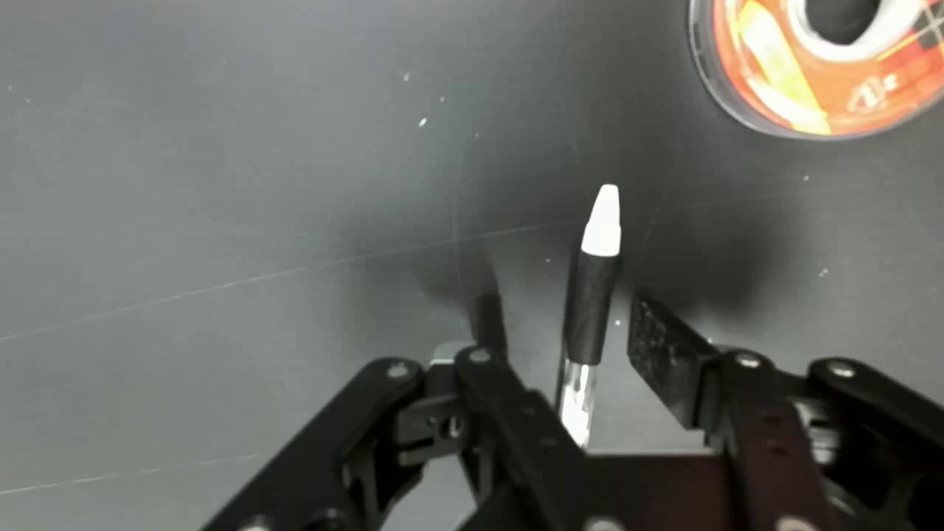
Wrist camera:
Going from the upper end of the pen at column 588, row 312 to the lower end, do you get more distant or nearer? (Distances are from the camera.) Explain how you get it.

Ends: lower column 566, row 443; upper column 610, row 184
Axis, upper to lower (right, down, forward): x=-0.09, y=0.95, z=0.31
Result: More distant.

